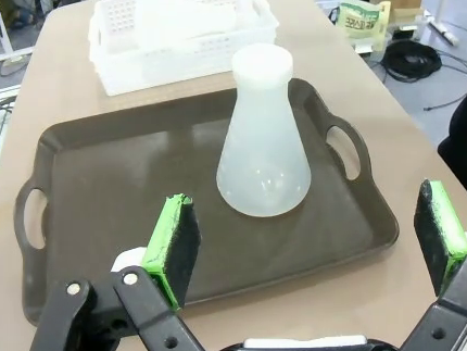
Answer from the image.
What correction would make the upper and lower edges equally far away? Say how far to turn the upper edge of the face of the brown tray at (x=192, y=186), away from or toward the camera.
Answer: turn it toward the camera by 37 deg
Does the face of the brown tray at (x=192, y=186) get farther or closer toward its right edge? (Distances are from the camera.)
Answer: closer
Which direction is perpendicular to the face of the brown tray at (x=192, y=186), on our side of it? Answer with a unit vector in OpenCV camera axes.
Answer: (-0.08, -0.62, -0.78)
